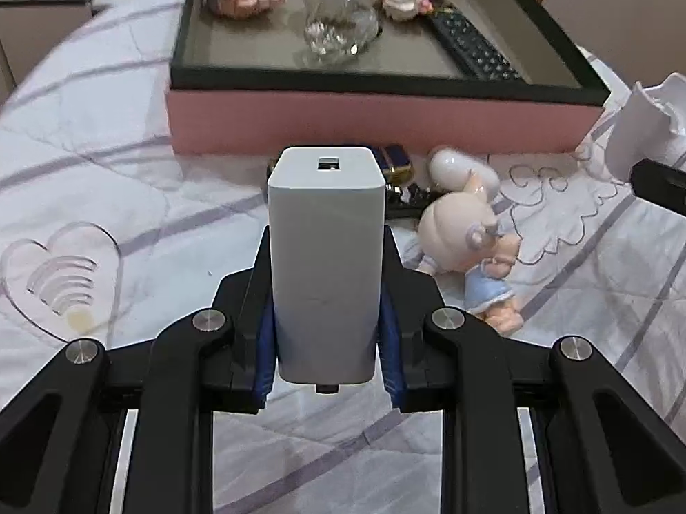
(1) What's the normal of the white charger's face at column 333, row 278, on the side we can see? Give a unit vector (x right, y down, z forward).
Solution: x=0.11, y=0.43, z=-0.90
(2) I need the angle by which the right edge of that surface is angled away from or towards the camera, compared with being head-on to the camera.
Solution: 6° away
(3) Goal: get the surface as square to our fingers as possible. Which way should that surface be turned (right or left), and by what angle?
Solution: turn it 3° left
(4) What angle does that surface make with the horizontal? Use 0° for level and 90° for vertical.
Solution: 51°
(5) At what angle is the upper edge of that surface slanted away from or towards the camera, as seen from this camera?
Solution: 28° towards
